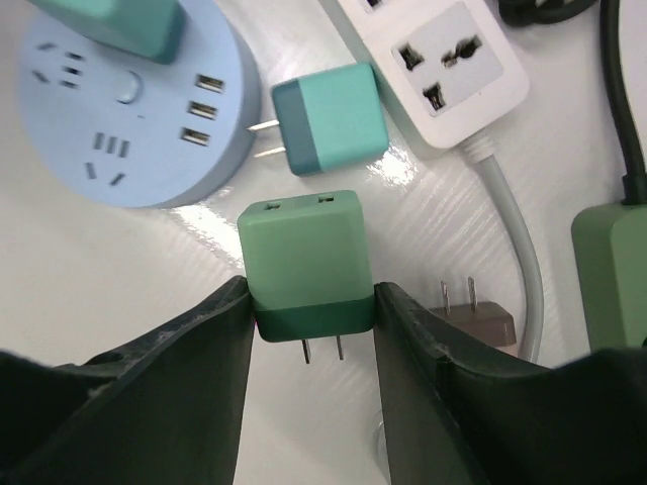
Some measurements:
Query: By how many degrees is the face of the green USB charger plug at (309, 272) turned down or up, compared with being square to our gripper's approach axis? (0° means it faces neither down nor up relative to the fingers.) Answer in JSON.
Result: {"direction": "up", "degrees": 33}
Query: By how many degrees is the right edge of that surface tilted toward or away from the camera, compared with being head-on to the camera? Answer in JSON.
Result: {"direction": "toward", "degrees": 4}
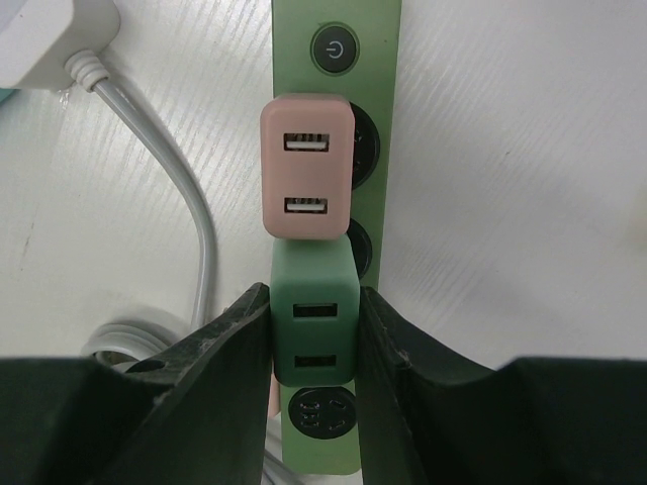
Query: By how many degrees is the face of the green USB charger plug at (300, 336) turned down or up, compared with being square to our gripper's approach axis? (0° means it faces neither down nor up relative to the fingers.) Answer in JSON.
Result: {"direction": "up", "degrees": 29}
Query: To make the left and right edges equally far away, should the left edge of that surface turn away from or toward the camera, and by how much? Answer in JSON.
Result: {"turn": "none", "degrees": 0}
